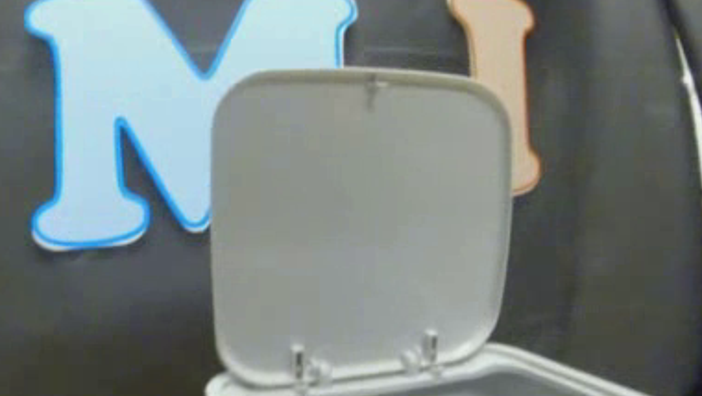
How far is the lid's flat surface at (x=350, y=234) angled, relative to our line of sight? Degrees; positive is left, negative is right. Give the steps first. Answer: Normal (right, down, forward): x=0.37, y=0.03, z=-0.93
Result: -22
